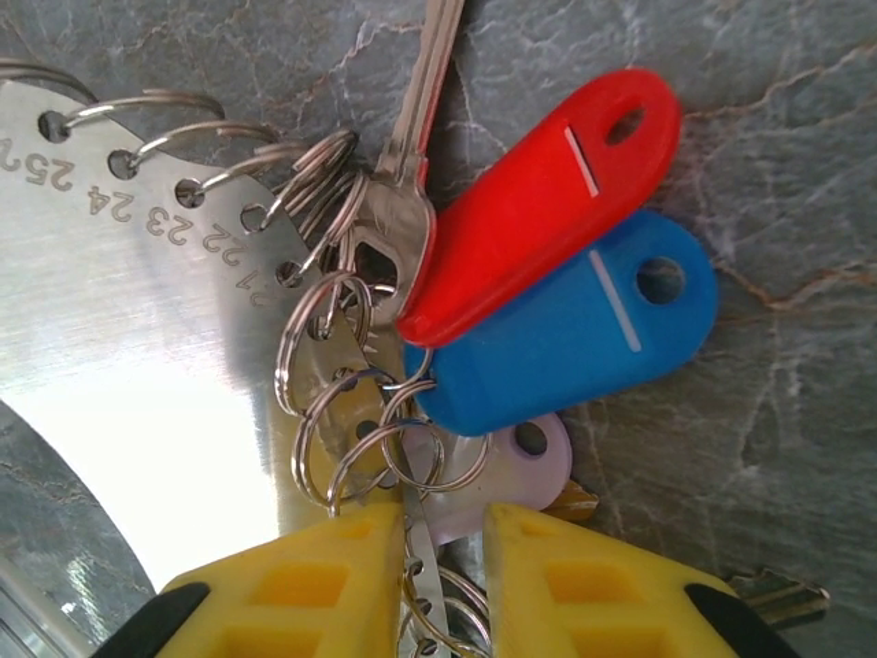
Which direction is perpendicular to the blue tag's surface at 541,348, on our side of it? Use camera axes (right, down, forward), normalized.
x=-0.50, y=0.24, z=-0.83
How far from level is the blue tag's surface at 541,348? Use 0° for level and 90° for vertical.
2 degrees
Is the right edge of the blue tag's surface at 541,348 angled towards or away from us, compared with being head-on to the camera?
towards us
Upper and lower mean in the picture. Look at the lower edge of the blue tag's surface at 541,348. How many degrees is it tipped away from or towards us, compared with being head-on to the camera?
away from us by 17 degrees
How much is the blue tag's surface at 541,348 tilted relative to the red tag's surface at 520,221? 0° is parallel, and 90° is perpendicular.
17 degrees
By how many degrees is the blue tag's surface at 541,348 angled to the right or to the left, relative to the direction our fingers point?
to the left by 30 degrees
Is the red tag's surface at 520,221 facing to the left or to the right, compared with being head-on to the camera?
to the left
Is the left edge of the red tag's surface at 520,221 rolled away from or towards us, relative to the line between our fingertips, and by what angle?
away from us by 38 degrees
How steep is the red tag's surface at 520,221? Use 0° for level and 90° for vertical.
17 degrees
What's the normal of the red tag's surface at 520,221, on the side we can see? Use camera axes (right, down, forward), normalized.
x=-0.63, y=-0.02, z=-0.78
